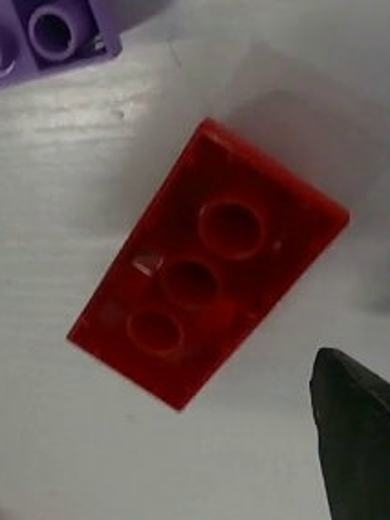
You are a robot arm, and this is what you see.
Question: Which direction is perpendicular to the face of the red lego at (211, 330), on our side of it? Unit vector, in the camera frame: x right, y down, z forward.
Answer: [-0.24, 0.49, -0.84]

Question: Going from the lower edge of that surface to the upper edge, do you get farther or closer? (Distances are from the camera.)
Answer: Closer.

